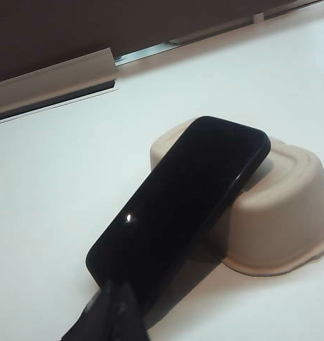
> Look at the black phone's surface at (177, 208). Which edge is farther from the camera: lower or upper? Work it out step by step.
Normal (right, down, forward): (-0.45, -0.49, -0.75)
Result: The upper edge.
